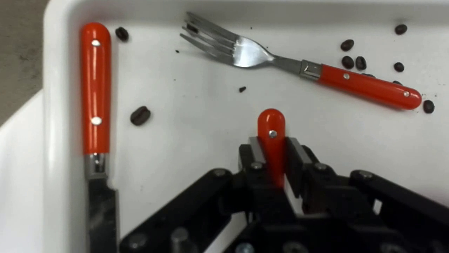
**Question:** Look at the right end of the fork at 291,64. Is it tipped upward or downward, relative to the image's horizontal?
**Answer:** down

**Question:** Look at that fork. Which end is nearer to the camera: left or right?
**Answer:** left

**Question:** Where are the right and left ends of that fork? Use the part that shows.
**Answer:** 420,103 and 180,31

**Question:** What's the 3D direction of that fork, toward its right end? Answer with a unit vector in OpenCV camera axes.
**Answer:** [0.96, 0.27, 0.07]

